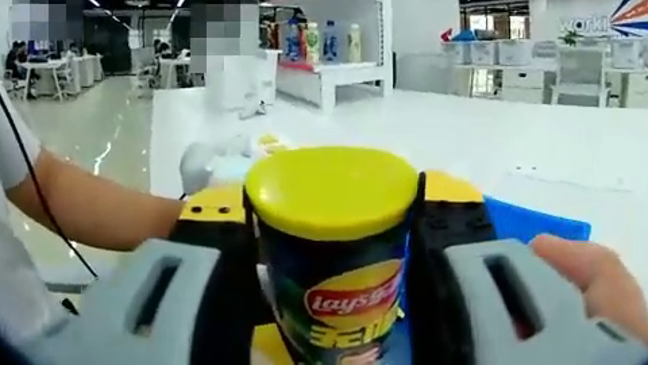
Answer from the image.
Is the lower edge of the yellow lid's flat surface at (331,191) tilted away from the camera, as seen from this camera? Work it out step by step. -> Normal (right, down, forward): [0.00, -0.80, -0.60]
Result: No
